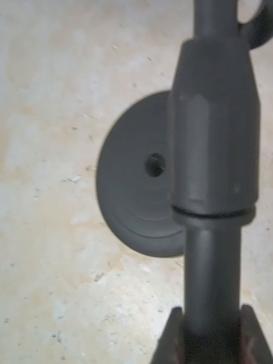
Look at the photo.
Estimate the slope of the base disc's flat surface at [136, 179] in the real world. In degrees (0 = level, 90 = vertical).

1°

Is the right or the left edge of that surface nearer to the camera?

right

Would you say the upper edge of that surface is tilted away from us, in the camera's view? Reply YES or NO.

YES

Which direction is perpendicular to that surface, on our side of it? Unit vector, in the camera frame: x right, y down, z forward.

[-0.54, -0.16, -0.83]

